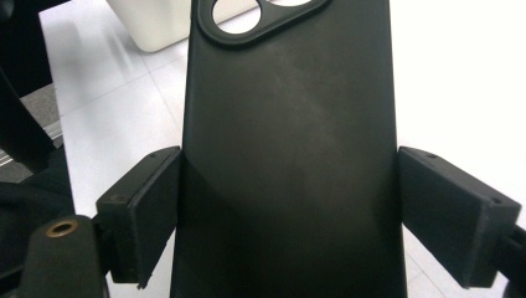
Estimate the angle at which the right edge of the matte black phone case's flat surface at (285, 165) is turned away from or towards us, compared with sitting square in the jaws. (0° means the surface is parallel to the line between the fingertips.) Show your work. Normal (right, down, forward): (-0.01, -0.11, -0.99)
Line between the fingertips: (1.00, 0.01, 0.01)
Result: towards by 1 deg
